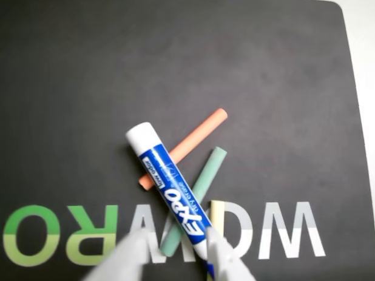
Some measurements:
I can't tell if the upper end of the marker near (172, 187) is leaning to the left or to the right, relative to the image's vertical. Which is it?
Left.
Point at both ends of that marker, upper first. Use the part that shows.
(134, 126) and (213, 254)
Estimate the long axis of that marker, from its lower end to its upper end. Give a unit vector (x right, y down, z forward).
x=-0.53, y=-0.84, z=0.11
